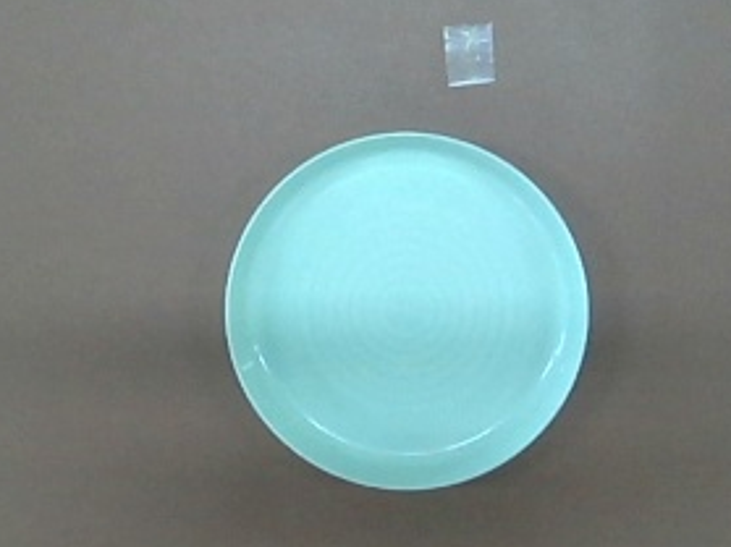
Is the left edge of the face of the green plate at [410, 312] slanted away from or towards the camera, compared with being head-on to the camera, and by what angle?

0 deg

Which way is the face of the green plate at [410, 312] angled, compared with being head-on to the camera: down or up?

down

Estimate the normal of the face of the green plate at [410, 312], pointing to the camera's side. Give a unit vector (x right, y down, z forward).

x=-0.05, y=0.12, z=-0.99

